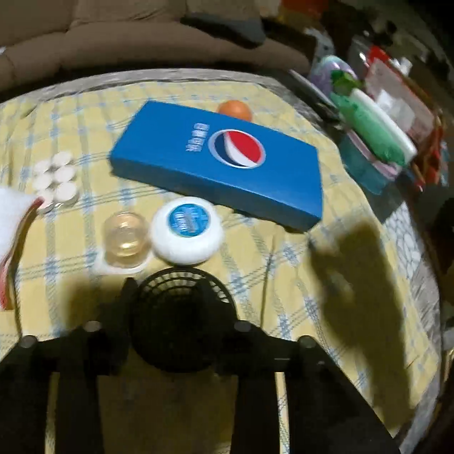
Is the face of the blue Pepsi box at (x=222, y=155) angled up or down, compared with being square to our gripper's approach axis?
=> up
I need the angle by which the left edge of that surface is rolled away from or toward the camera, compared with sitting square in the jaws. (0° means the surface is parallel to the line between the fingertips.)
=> 3 deg away
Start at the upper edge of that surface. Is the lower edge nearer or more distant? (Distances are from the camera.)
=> nearer
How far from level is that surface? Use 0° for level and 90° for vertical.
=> 9 deg
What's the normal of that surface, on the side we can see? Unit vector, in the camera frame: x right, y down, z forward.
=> x=0.21, y=-0.42, z=-0.88
